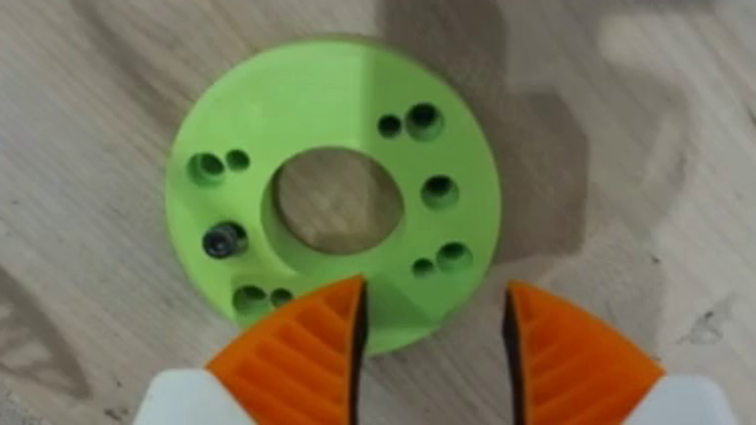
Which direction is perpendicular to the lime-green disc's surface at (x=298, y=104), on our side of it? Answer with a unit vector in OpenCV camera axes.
x=-0.02, y=0.38, z=-0.92
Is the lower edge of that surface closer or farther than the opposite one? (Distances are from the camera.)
farther
